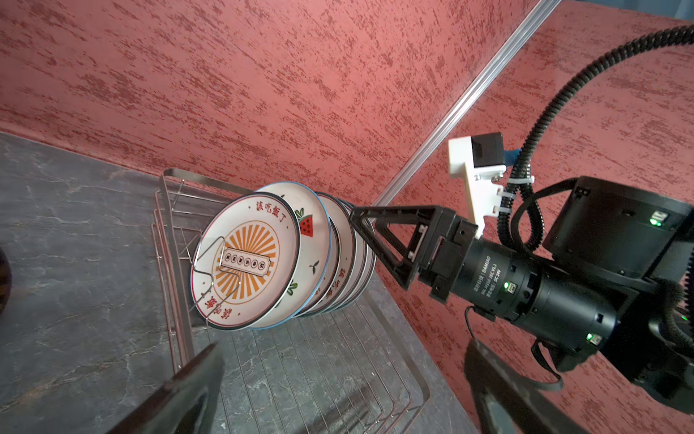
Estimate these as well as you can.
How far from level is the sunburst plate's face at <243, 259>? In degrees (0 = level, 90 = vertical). 69 degrees
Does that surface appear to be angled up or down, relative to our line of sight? up
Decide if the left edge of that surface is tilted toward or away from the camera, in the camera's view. away
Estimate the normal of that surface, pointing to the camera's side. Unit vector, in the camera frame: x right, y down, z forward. [-0.30, -0.38, -0.87]
